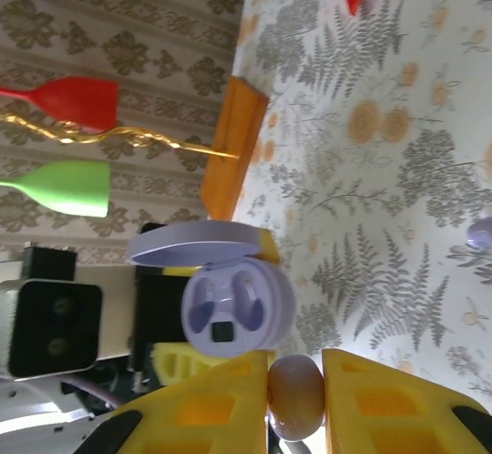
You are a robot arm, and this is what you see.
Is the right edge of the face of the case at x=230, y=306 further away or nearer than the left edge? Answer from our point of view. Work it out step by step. Normal (right, down, forward): [-0.69, -0.15, -0.71]
Result: Nearer.
